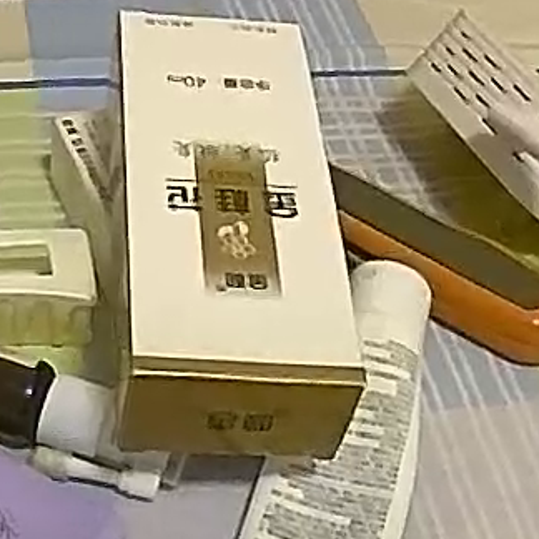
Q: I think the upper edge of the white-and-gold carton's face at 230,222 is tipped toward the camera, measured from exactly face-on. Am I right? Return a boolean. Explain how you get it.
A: Normal (right, down, forward): (0.19, -0.64, -0.74)
Result: false
